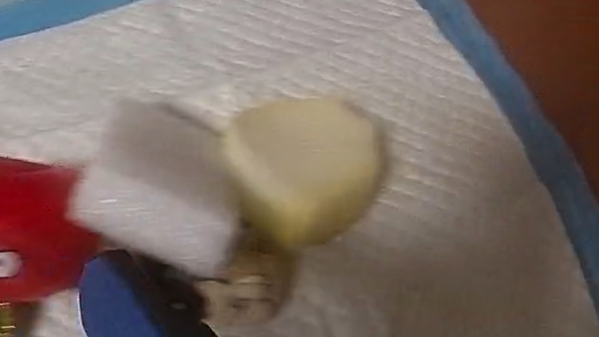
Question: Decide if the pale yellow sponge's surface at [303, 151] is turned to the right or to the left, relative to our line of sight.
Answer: right

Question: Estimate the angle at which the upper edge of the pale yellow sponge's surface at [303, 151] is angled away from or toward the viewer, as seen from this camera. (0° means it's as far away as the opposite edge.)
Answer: 49° away

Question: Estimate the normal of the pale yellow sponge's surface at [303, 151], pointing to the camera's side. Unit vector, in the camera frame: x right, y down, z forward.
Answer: [0.27, -0.70, -0.66]

